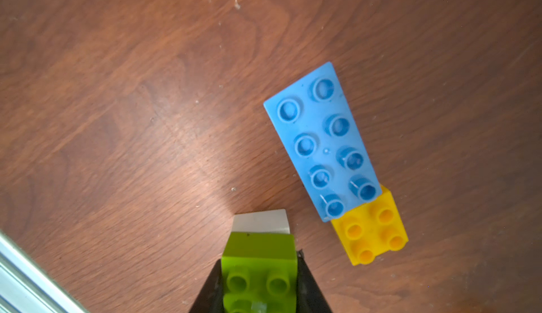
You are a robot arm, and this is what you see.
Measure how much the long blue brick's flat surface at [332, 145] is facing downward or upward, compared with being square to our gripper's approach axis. Upward by 9°.
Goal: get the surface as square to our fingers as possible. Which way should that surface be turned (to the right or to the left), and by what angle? 0°.
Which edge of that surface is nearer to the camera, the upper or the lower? The upper edge.
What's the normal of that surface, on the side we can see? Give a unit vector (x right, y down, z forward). [0.02, 0.27, -0.96]
